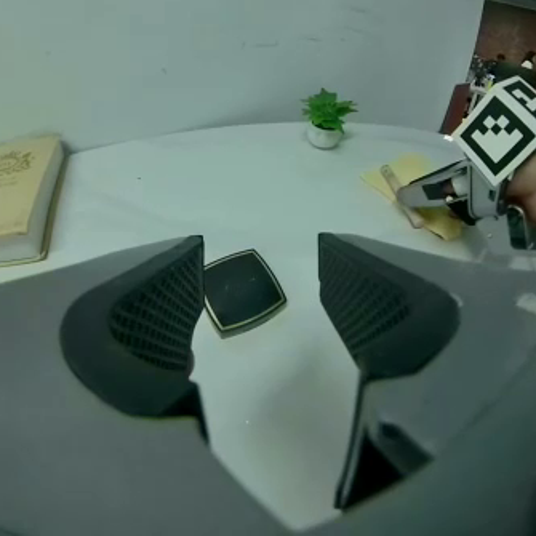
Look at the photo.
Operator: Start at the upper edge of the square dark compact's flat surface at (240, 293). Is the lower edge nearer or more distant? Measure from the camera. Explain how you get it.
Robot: Normal (right, down, forward): (0.09, -0.48, -0.87)
Result: nearer
